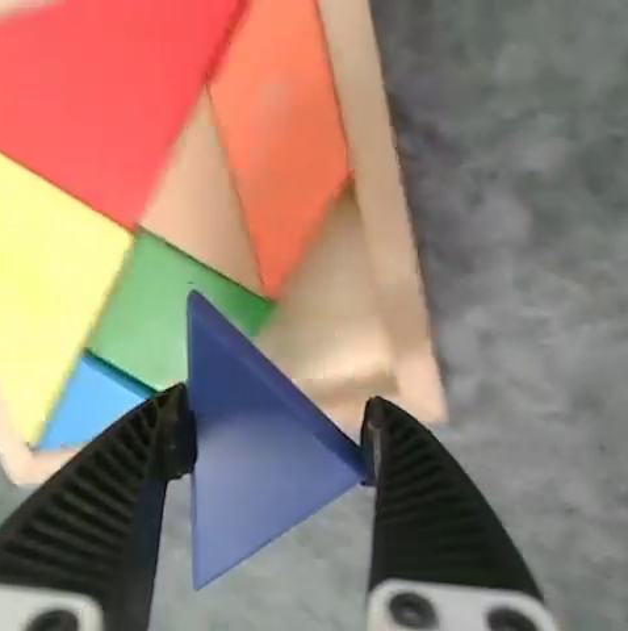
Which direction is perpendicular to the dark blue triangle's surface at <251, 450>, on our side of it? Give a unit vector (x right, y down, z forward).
x=-0.15, y=0.29, z=-0.94
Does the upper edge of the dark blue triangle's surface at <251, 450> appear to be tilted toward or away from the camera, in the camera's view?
Toward
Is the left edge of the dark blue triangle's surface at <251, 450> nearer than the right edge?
No
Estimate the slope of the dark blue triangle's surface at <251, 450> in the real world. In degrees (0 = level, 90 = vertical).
5 degrees
